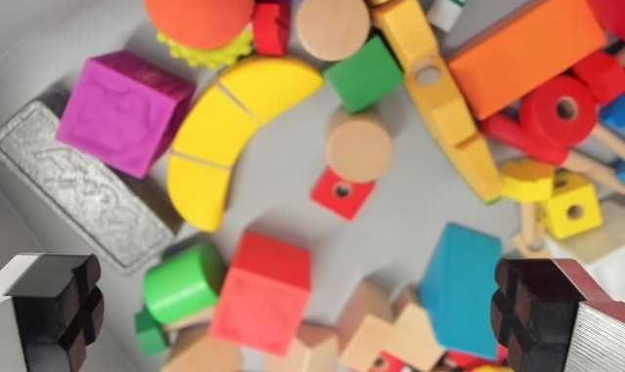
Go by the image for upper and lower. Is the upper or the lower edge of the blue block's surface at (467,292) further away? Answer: The upper edge.
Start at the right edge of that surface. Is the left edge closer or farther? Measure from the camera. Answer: Closer.
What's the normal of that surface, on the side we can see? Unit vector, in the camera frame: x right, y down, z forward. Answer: [0.17, -0.39, -0.90]
